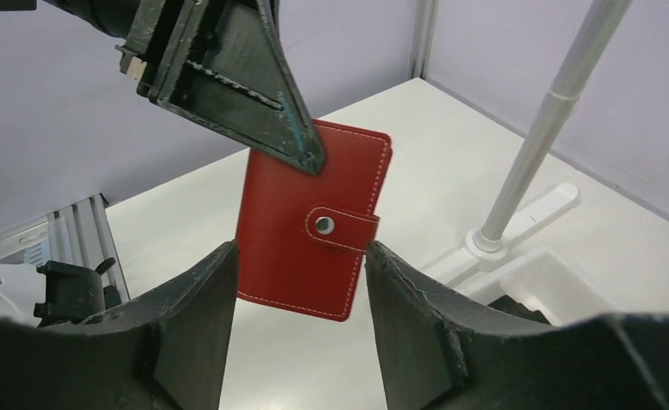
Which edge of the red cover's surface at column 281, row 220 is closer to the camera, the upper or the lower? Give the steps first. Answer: Normal (right, down, forward): (-0.08, 0.13, -0.99)
Result: upper
